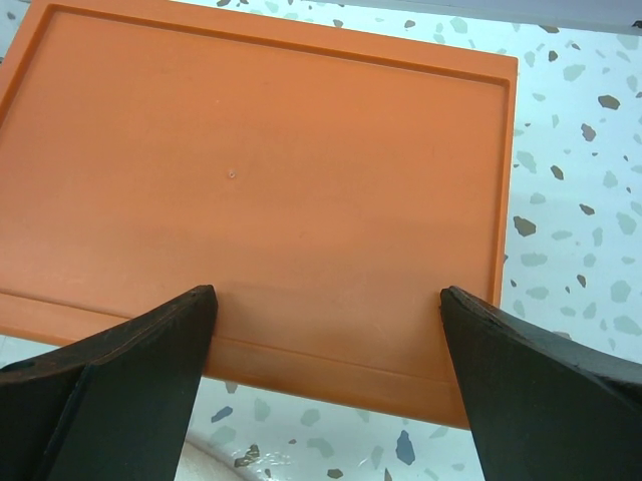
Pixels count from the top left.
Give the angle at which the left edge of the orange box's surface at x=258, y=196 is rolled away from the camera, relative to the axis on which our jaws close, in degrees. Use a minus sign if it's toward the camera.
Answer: -1
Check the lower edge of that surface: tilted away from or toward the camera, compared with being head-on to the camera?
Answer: Toward
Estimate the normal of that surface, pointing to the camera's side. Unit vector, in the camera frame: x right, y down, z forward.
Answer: x=-0.01, y=-0.27, z=-0.96
